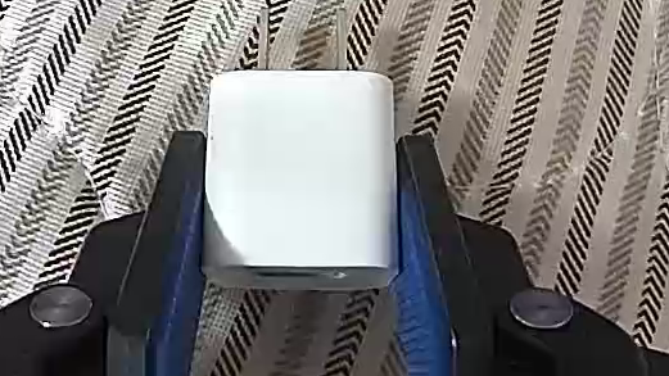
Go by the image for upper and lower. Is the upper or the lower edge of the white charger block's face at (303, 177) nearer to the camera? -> the lower edge
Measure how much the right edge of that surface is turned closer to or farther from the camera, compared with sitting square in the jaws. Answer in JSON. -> {"direction": "closer", "degrees": 2}
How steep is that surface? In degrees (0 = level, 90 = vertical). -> 4°
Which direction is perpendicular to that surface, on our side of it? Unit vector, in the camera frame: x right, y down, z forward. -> x=0.01, y=-0.24, z=-0.97
